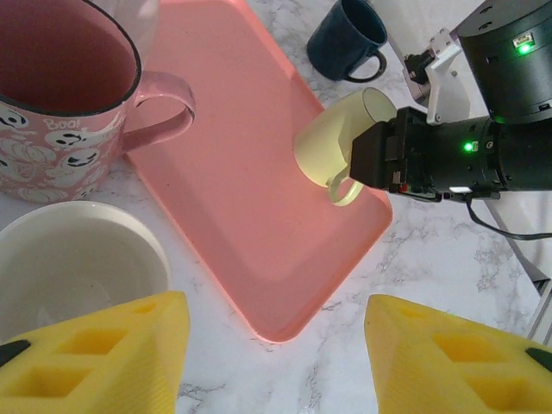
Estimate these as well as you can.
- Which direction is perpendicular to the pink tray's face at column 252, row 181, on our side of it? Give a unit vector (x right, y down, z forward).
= (0.52, -0.38, -0.76)
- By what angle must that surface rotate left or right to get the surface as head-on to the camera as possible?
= Turn it 31 deg left
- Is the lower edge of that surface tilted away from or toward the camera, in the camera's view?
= Toward
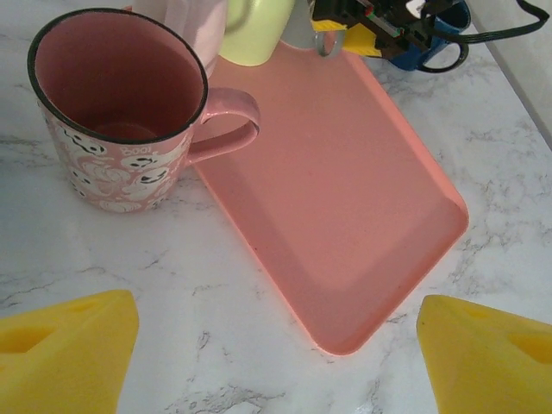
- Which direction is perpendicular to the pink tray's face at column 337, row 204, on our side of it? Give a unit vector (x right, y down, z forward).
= (0.38, -0.33, -0.86)
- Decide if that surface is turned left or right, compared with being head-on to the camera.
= Right
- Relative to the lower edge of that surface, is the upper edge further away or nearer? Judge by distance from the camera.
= Further away
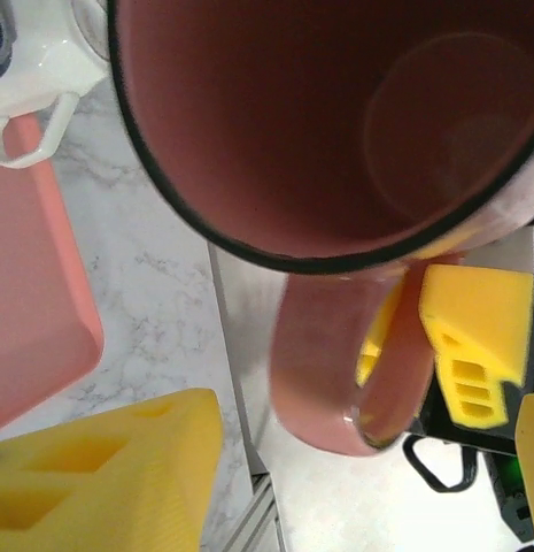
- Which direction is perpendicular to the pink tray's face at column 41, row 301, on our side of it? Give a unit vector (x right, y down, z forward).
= (0.94, -0.20, -0.29)
